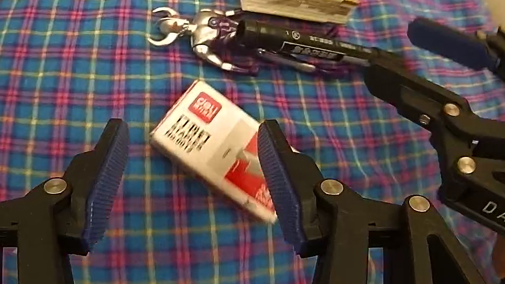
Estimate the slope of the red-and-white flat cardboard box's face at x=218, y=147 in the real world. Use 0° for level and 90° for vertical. 1 degree
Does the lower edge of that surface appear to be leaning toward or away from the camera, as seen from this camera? toward the camera
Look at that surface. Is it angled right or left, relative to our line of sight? right
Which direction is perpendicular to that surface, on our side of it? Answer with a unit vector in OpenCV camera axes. [0.31, -0.22, -0.93]
